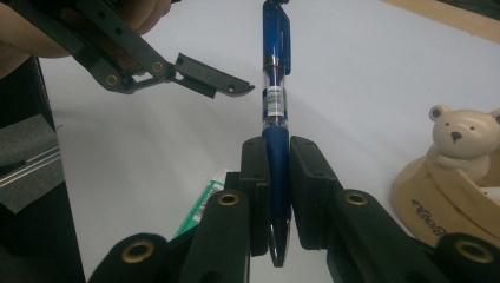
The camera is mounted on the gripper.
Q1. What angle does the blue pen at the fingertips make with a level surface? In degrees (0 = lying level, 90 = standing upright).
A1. 16°.

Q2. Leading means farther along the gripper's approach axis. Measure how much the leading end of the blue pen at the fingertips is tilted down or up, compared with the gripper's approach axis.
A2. Up by 52°.

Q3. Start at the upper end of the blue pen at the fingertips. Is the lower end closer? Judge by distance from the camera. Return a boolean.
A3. True

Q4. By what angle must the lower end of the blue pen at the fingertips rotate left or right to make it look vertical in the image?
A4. Turn it left by 1°.

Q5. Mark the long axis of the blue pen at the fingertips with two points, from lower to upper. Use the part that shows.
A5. <280, 266> and <273, 0>

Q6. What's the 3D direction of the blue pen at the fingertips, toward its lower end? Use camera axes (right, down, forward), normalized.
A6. x=-0.01, y=0.93, z=-0.36

